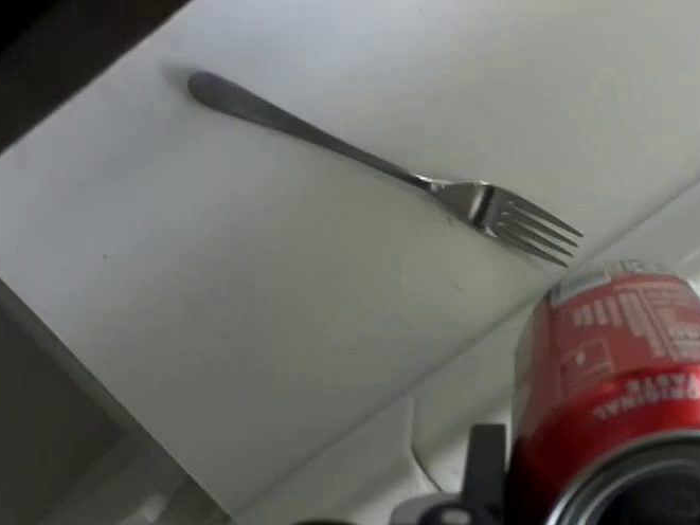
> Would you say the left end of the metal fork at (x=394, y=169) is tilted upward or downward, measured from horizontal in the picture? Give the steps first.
Ends: left (x=188, y=80); right (x=575, y=248)
Result: up
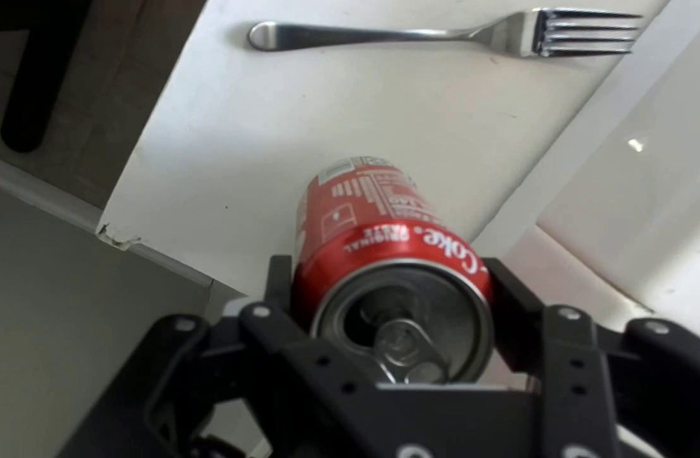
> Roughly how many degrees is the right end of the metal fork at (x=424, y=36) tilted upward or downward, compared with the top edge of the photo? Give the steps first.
Ends: right (x=637, y=34); left (x=247, y=37)
Result: 0°
